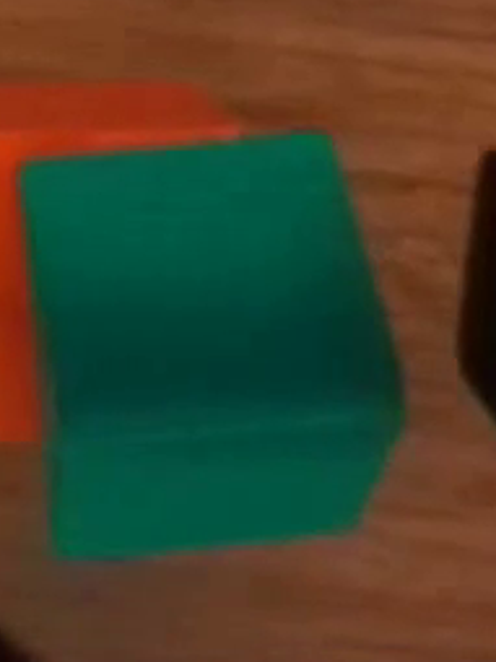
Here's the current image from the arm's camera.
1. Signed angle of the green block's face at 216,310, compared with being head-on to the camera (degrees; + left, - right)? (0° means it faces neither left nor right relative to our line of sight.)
-4
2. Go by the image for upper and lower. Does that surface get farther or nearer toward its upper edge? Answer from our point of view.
Farther
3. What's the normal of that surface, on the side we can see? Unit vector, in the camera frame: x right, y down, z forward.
(0.07, -0.48, -0.87)
